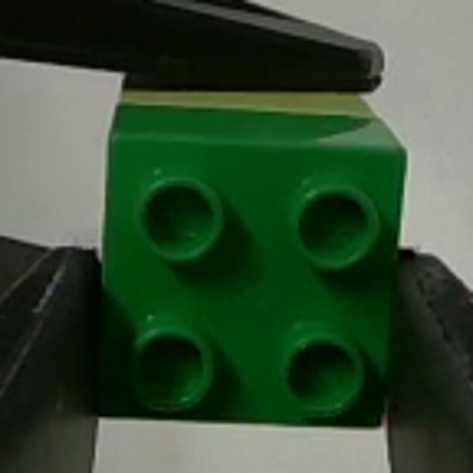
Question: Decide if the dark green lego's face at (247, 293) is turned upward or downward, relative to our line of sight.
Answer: Down.

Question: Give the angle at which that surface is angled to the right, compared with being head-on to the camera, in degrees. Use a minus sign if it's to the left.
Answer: -1

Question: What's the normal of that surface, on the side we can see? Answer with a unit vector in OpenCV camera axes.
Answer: x=-0.03, y=0.21, z=-0.98

